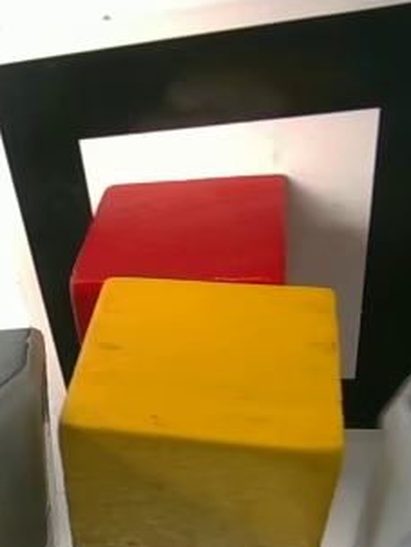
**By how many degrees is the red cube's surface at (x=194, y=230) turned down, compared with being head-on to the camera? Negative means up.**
-58

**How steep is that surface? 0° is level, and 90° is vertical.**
88°

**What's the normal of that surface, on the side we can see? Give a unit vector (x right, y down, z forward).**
[-0.05, -0.82, -0.57]

